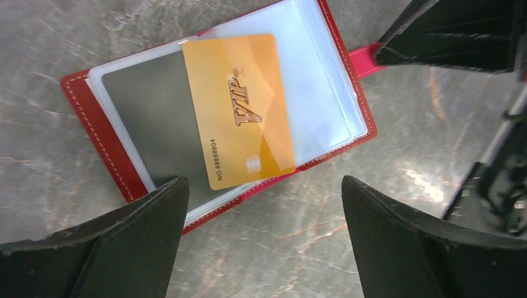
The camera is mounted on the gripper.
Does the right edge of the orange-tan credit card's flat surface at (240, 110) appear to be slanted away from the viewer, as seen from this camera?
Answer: yes
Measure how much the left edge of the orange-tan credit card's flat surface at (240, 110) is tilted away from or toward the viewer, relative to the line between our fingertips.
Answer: 17 degrees toward the viewer
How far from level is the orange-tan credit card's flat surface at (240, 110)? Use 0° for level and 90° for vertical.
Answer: 3 degrees
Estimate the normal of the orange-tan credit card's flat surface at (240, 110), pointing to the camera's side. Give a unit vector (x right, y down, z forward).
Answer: x=0.27, y=0.05, z=-0.96
